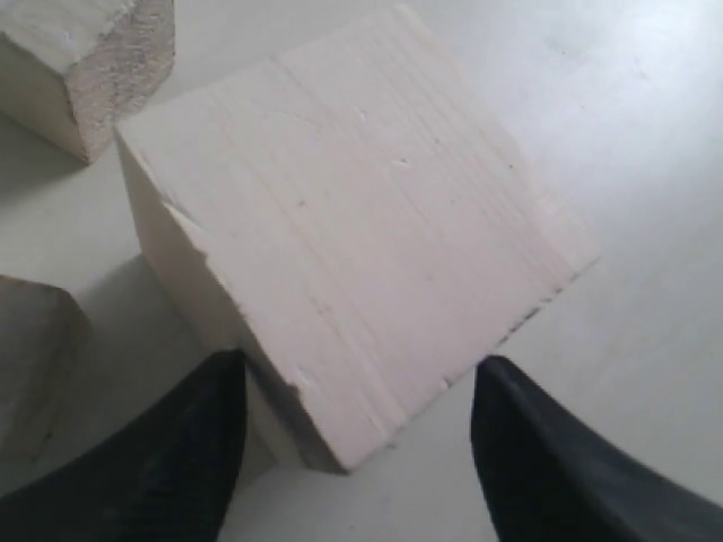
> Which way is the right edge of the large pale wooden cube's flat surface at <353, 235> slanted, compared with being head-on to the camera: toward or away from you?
away
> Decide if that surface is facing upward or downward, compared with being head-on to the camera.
up
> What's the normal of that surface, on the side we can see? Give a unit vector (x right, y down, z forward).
(0.30, -0.30, -0.90)
